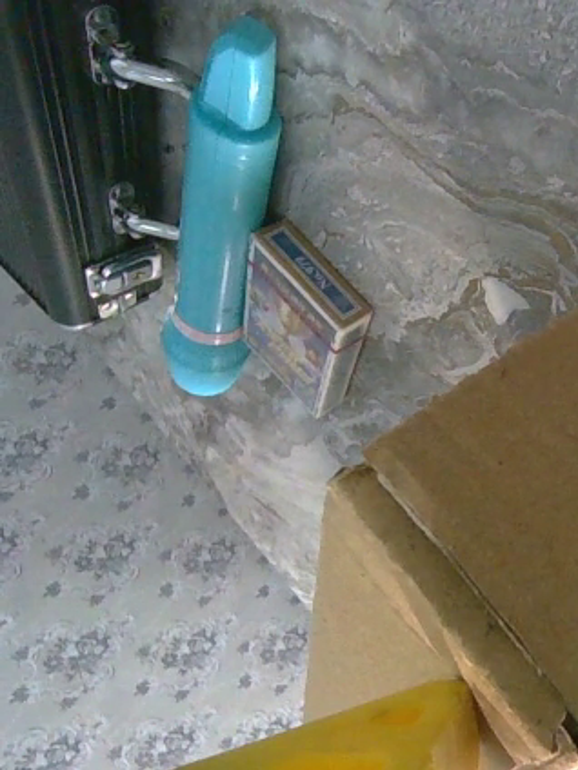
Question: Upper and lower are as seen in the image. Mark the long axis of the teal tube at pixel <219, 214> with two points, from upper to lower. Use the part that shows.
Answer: <245, 16> and <197, 395>

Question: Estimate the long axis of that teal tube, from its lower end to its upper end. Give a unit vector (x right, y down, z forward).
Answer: x=0.16, y=-0.51, z=-0.84

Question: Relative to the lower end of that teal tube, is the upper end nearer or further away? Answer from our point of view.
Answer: Nearer.

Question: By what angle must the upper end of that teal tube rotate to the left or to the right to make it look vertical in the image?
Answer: Turn it 7° left.

